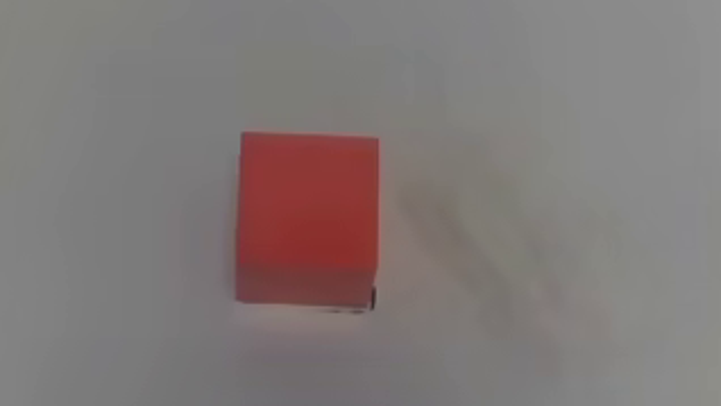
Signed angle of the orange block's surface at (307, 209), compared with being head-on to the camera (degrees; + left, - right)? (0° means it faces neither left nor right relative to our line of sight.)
-1
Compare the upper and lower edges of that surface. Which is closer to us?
The lower edge.
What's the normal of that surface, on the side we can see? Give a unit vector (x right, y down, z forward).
x=0.05, y=-0.35, z=-0.93
